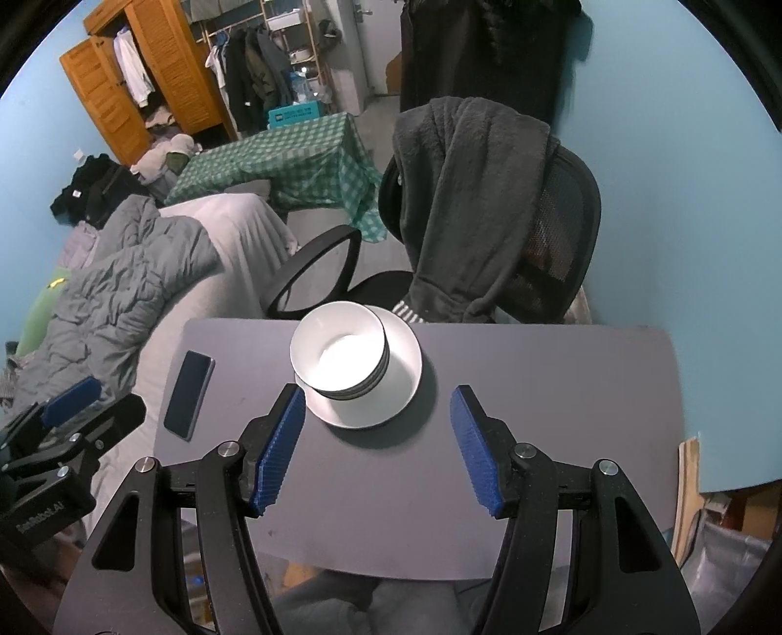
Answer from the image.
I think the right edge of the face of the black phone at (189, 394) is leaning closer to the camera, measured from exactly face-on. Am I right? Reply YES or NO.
YES
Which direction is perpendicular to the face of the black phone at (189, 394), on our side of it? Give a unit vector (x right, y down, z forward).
(-0.08, -0.45, -0.89)
